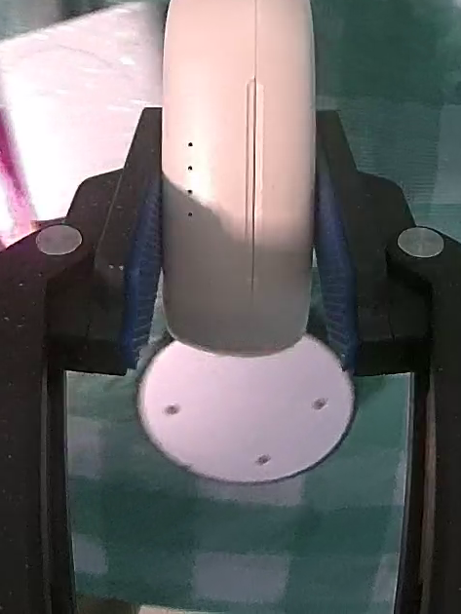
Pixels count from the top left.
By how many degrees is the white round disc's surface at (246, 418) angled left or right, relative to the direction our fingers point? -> 3 deg left
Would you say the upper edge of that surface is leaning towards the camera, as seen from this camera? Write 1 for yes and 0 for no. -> 1
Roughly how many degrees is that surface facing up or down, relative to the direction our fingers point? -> 26 deg up
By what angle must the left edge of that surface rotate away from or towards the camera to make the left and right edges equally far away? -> turn it 2 deg towards the camera
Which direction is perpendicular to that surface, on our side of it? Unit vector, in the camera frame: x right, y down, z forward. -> (-0.06, 0.35, -0.93)
